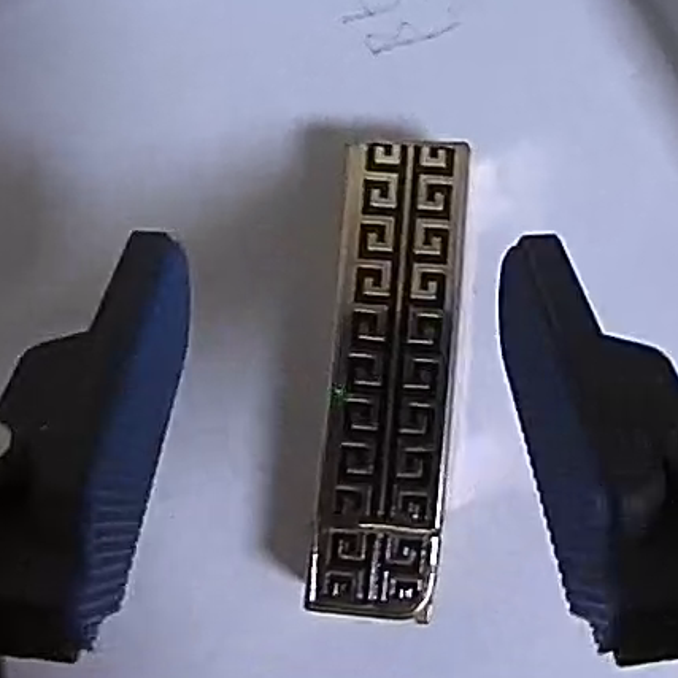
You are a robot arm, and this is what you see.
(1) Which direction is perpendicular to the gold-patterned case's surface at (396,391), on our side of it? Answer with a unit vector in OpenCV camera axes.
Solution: [-0.10, -0.04, -0.99]
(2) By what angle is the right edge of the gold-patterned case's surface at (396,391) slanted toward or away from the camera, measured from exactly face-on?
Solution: 2° toward the camera.
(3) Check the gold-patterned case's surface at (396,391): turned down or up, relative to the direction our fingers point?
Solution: Up.
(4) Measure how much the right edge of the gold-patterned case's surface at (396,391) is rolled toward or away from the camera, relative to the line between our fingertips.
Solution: 6° toward the camera.
